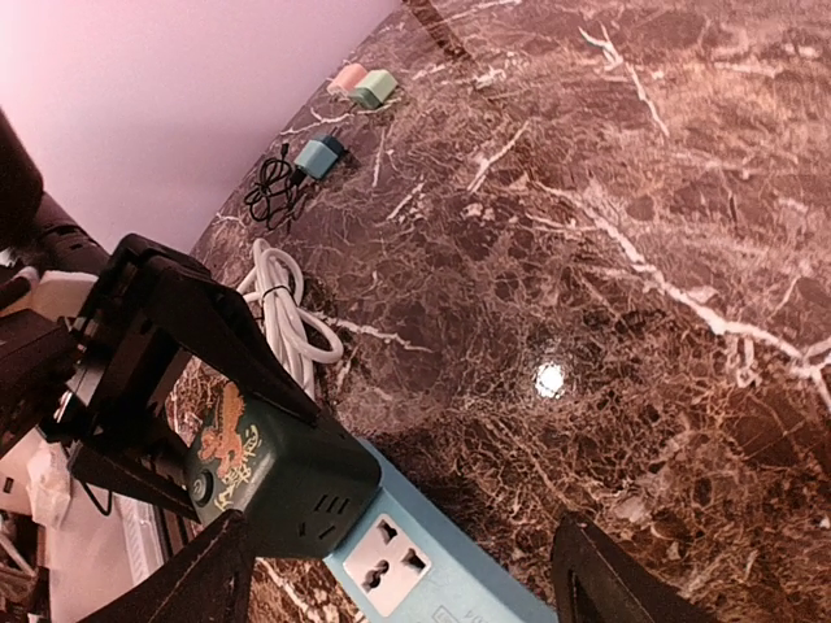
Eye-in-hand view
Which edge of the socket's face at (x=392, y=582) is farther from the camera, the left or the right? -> the left edge
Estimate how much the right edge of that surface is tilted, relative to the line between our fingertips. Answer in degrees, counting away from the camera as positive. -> -32
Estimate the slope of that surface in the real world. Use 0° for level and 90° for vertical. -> 7°
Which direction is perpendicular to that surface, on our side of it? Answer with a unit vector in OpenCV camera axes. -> (-0.52, -0.38, -0.76)
